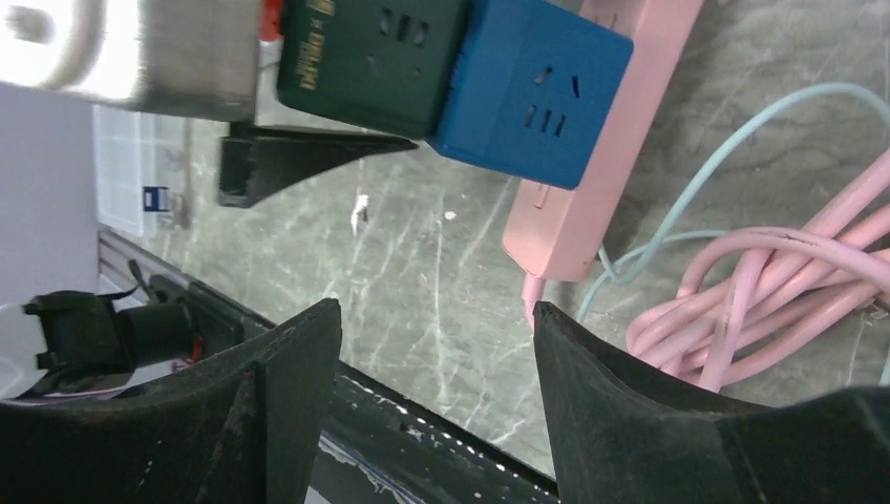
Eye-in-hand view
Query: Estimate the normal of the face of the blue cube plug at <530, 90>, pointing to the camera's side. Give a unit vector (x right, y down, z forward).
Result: [0.32, 0.45, -0.84]
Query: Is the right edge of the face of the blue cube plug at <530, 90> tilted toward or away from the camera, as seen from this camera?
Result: Away from the camera
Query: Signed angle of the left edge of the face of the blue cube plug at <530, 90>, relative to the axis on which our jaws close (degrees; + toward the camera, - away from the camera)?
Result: 20
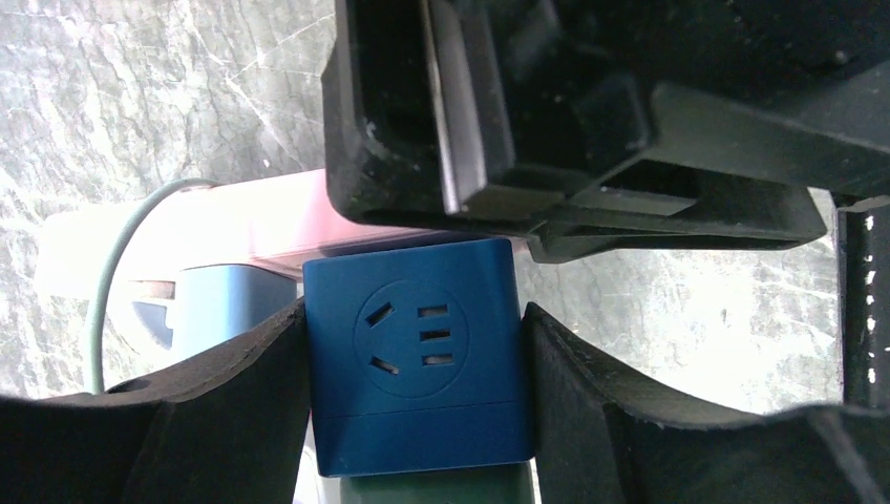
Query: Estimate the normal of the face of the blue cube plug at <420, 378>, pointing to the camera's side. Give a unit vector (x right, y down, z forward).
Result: [-0.06, -0.14, -0.99]
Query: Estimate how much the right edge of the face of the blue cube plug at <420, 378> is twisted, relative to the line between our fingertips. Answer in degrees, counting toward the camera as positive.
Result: 3
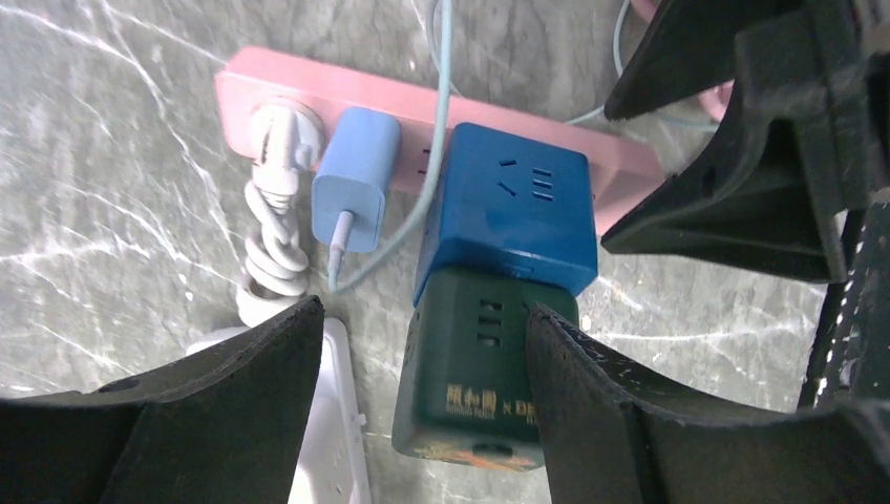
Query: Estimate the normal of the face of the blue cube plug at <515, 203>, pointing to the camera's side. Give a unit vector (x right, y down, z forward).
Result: [0.23, -0.52, -0.82]
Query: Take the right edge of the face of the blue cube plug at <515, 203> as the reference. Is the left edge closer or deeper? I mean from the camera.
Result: Closer
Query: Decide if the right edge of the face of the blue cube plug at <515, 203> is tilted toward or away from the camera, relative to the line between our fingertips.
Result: Away from the camera
